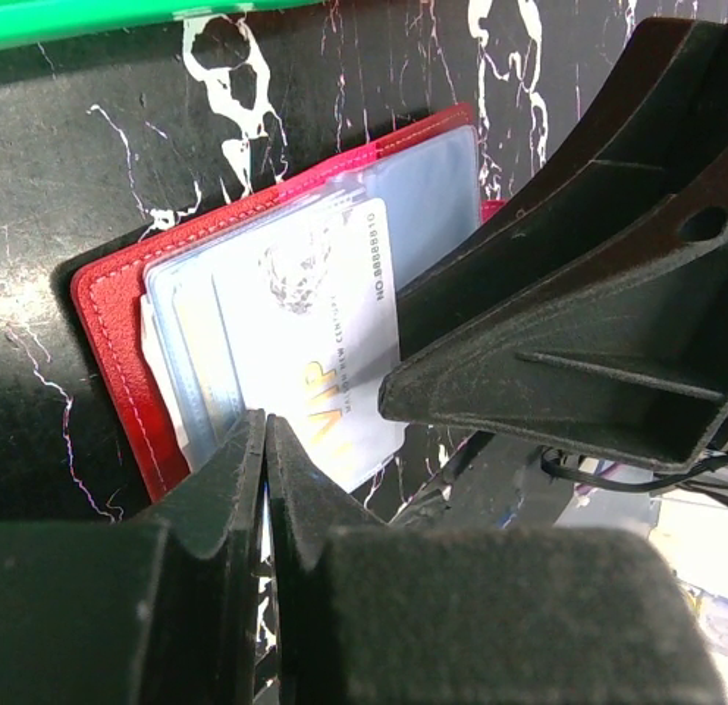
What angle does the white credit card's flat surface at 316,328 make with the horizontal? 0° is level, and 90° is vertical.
9 degrees.

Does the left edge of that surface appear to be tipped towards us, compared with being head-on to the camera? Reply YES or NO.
YES

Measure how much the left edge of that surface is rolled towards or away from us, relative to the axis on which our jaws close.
Towards us by 36 degrees.

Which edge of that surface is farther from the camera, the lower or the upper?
The lower edge.

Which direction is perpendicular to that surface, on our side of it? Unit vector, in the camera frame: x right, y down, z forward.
[0.70, 0.27, -0.66]

